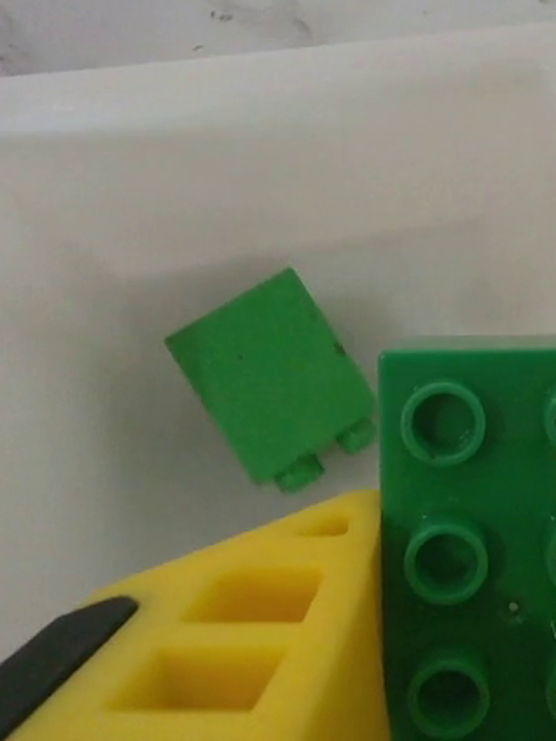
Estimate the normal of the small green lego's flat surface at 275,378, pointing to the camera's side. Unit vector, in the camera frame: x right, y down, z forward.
(-0.12, -0.14, -0.98)
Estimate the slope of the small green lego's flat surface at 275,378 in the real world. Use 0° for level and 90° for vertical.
2°
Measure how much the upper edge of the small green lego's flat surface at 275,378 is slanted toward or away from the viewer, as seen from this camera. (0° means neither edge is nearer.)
8° away from the viewer
